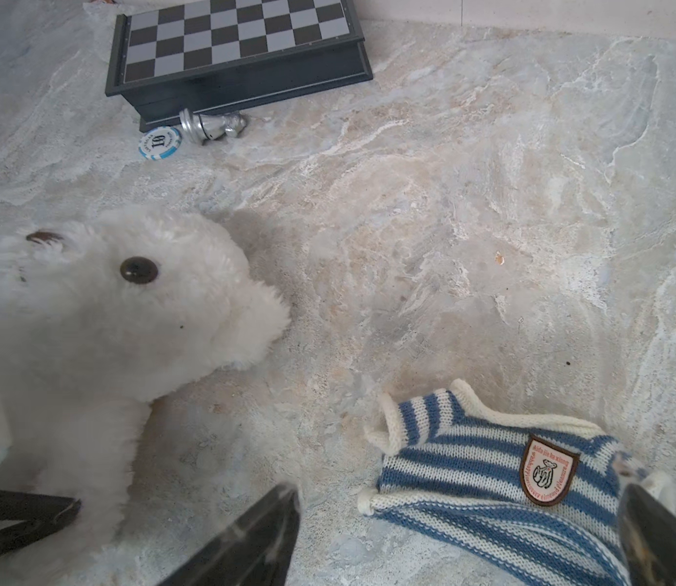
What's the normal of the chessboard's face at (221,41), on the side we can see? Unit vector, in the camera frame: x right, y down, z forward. x=-0.32, y=-0.44, z=-0.84
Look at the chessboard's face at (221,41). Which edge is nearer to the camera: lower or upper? lower
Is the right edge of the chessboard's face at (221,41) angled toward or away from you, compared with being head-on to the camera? toward
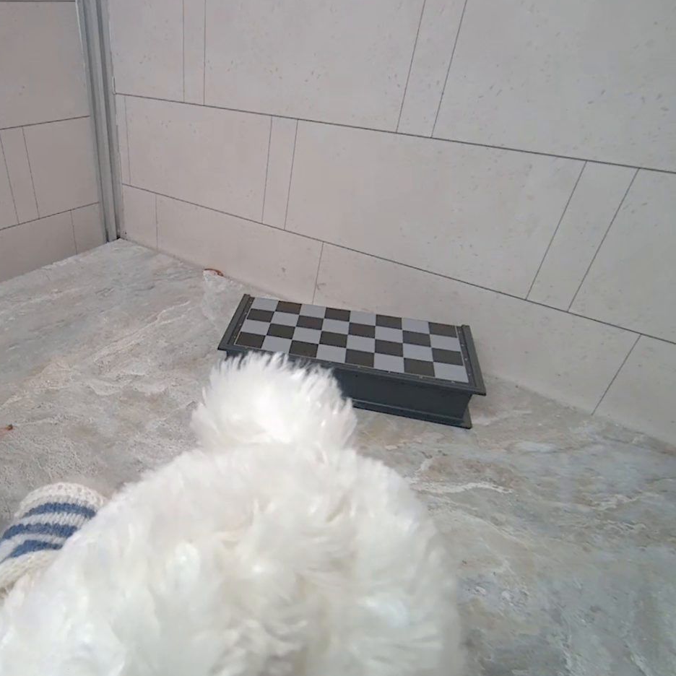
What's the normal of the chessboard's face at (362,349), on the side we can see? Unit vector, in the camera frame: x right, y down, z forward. x=0.16, y=-0.86, z=-0.48
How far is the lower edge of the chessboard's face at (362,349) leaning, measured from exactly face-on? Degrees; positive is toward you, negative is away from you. 60
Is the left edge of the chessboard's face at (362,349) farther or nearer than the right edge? nearer
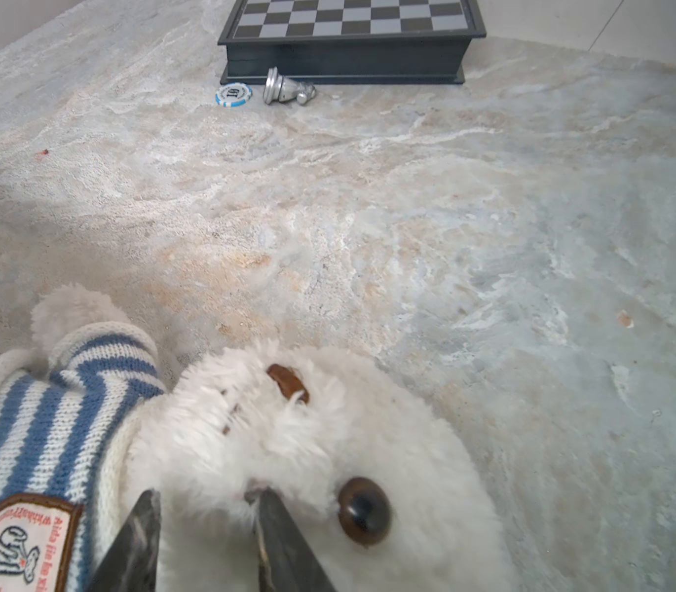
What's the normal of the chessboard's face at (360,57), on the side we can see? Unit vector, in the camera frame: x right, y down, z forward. x=-0.03, y=0.80, z=-0.60
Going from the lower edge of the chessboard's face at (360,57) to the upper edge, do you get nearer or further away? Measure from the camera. nearer
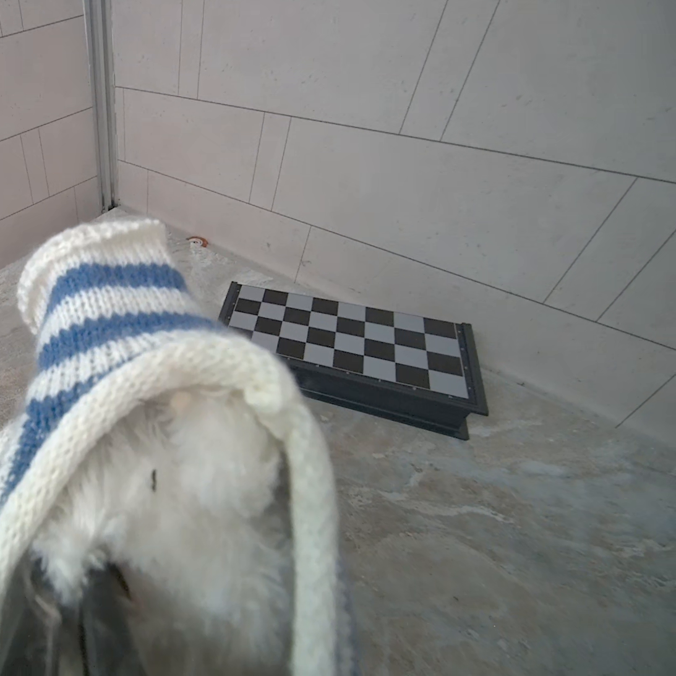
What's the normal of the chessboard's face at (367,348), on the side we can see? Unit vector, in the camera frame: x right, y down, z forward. x=0.26, y=-0.73, z=-0.64
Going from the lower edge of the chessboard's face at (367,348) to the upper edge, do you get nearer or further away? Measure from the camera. further away
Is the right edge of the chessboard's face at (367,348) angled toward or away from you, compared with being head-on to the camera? away
